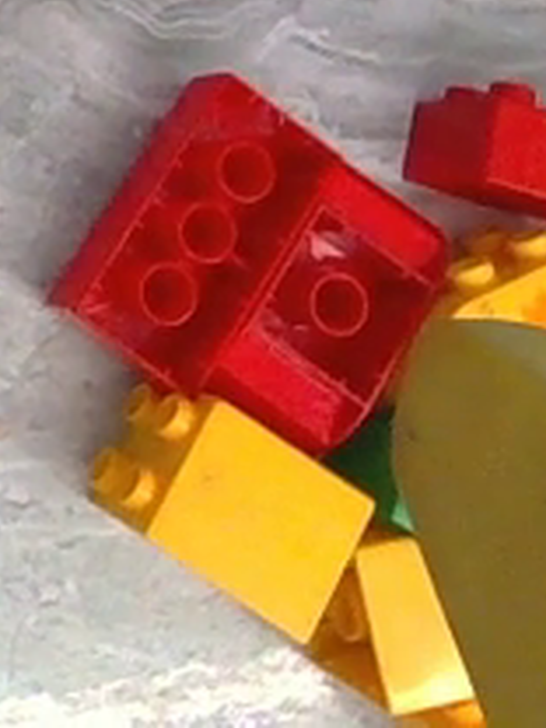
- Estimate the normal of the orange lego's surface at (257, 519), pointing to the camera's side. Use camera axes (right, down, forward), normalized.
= (0.40, 0.11, -0.91)
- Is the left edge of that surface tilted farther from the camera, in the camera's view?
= no
